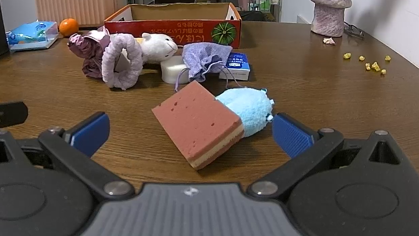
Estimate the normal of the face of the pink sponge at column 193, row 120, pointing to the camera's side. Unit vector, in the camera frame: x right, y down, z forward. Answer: x=-0.33, y=-0.61, z=-0.72
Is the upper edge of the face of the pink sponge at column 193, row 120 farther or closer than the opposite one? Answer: Farther.
